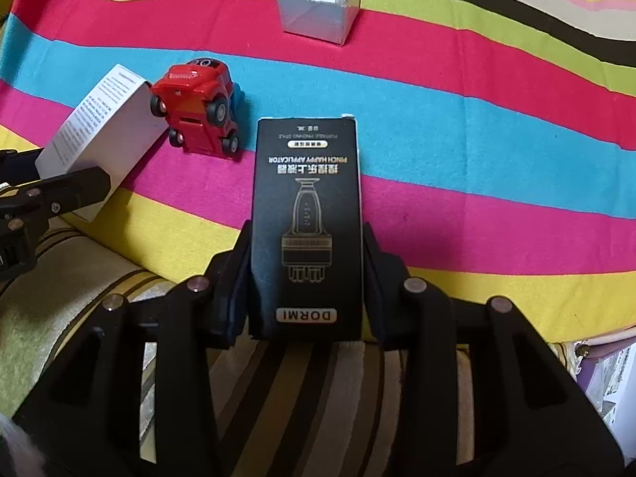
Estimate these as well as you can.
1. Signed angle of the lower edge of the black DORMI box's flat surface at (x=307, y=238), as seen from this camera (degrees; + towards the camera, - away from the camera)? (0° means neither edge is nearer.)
5
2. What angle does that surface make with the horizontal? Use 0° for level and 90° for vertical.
2 degrees.
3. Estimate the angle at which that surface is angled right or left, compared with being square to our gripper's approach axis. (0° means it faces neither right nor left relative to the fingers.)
3 degrees left.
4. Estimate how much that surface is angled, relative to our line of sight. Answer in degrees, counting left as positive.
3
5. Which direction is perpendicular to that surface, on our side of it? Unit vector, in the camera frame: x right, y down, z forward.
x=-0.01, y=-0.09, z=-1.00
